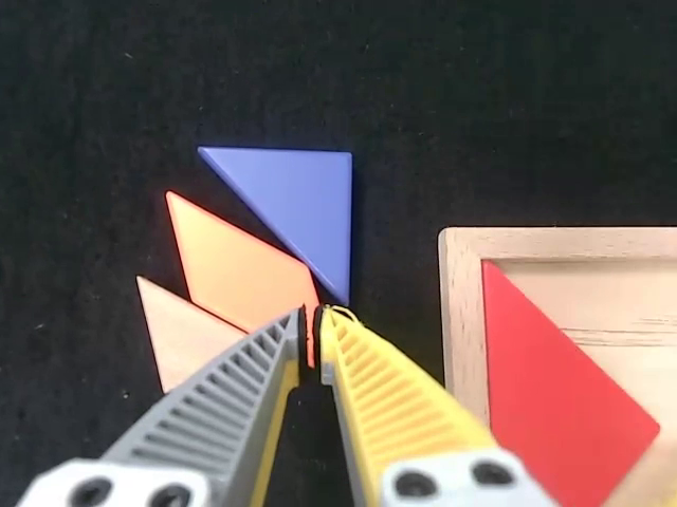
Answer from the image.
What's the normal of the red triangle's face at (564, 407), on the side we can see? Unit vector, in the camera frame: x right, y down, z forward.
[0.06, -0.21, -0.97]
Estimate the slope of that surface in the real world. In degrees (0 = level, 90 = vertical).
2°
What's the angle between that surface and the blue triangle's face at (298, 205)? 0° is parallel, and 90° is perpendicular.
4°
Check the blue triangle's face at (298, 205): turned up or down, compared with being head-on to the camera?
up
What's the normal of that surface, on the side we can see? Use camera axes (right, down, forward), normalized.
[0.03, -0.16, -0.99]
